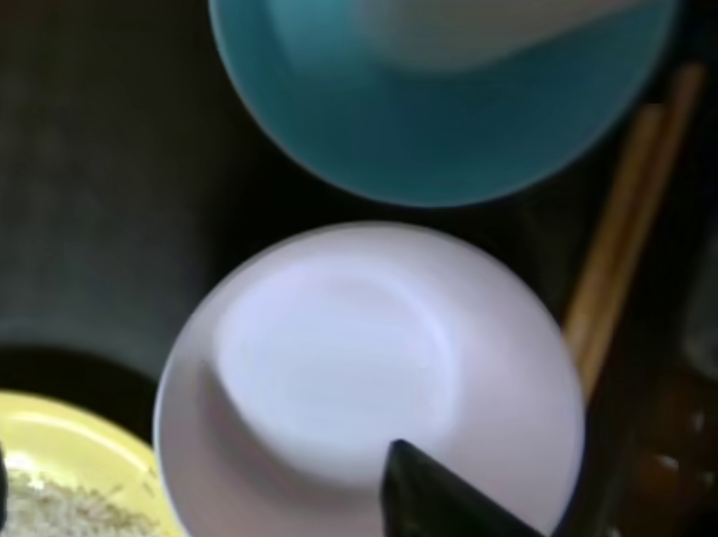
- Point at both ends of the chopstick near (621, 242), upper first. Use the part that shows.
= (681, 64) and (570, 396)
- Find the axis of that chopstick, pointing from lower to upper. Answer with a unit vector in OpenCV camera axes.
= (0.26, -0.97, 0.02)
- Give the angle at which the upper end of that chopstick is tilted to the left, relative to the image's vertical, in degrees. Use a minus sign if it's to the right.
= -19
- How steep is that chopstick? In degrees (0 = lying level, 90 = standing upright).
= 1 degree
